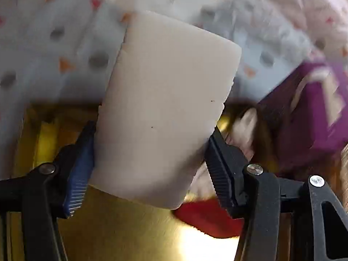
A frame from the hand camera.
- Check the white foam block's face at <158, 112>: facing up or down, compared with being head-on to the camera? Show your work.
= Normal (right, down, forward): [0.06, 0.24, -0.97]
Result: down
